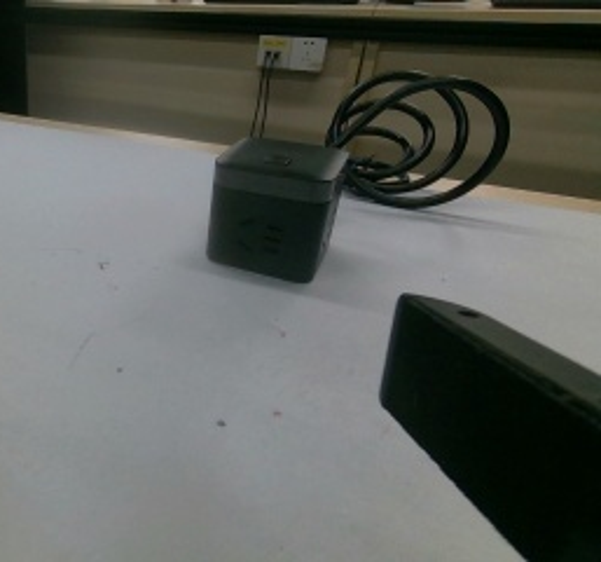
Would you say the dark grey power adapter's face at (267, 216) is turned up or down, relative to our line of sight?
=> Down
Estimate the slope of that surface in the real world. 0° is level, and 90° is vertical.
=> 89°
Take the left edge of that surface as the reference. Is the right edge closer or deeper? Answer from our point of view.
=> Closer
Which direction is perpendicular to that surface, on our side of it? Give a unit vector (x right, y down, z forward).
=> [-0.19, 0.43, -0.88]
